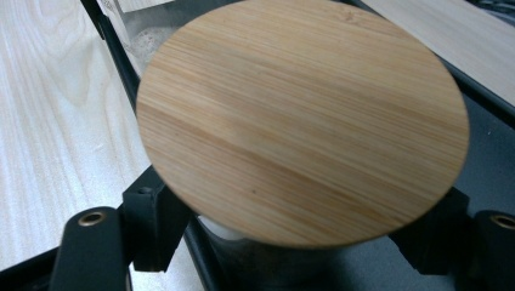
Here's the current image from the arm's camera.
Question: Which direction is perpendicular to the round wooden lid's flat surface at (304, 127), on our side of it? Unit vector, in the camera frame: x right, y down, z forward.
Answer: x=0.00, y=-0.48, z=-0.88

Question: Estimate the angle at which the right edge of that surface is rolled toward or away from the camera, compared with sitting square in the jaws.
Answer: 0°

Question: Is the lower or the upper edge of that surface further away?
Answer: Upper

